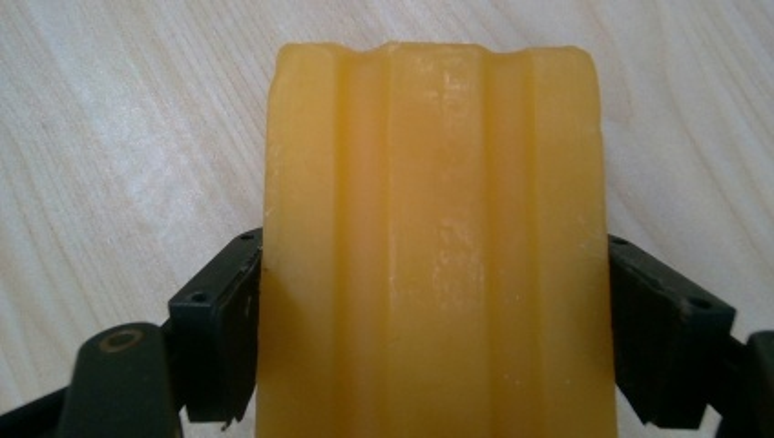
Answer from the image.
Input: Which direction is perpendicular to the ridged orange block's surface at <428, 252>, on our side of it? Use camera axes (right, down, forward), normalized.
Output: (0.00, -0.10, -0.99)
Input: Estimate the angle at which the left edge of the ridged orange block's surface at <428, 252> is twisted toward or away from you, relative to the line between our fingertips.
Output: 0°
